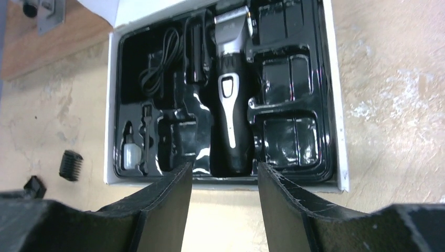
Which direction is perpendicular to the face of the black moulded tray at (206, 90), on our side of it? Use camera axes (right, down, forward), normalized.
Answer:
x=-0.43, y=-0.14, z=-0.89
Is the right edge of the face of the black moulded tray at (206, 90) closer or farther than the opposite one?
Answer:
Closer
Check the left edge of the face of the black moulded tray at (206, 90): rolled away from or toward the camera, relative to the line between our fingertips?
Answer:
Away from the camera
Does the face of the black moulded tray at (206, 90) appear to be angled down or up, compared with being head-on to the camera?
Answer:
Up
